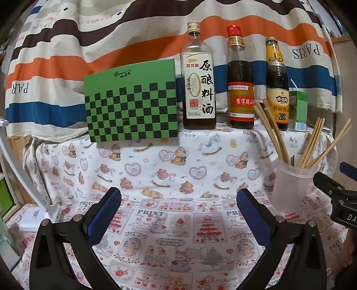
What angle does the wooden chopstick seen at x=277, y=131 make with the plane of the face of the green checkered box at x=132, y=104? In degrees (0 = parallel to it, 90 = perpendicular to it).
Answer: 1°
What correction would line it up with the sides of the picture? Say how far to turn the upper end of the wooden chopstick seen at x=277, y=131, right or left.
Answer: Turn it right by 21°
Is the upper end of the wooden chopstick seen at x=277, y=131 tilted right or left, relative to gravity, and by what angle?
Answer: Left by 27°
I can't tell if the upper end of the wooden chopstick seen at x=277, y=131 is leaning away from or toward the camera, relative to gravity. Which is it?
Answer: Toward
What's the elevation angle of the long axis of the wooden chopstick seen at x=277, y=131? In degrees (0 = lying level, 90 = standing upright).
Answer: 53°
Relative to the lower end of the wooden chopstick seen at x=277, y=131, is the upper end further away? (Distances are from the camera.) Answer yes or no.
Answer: No
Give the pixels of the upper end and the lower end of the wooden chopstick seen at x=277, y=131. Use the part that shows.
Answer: x=262, y=99 and x=287, y=163
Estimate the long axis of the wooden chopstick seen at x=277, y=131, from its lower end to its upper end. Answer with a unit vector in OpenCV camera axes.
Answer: x=-0.63, y=-0.73, z=-0.26
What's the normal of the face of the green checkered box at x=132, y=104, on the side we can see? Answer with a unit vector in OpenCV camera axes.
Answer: x=0.00, y=0.32, z=-0.95
